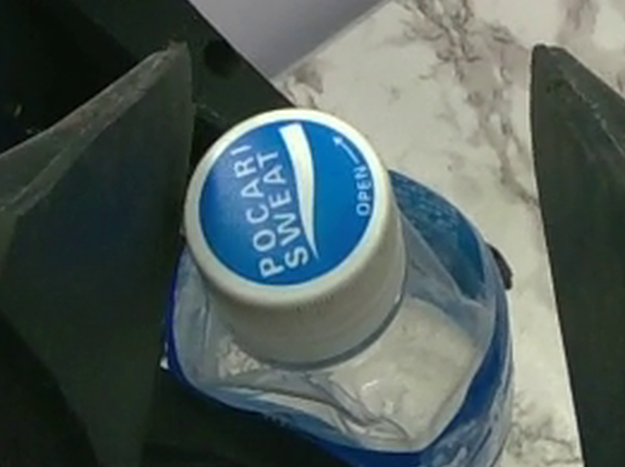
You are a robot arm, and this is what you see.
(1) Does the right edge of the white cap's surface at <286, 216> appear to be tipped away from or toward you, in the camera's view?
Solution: Toward.
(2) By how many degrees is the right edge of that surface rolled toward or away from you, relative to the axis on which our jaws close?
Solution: Toward by 3 degrees.
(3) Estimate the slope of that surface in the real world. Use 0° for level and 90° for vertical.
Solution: 14 degrees.
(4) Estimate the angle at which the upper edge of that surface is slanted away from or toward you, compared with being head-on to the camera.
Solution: Away by 23 degrees.
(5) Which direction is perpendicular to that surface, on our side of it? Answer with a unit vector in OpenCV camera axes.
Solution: x=-0.14, y=-0.36, z=-0.92
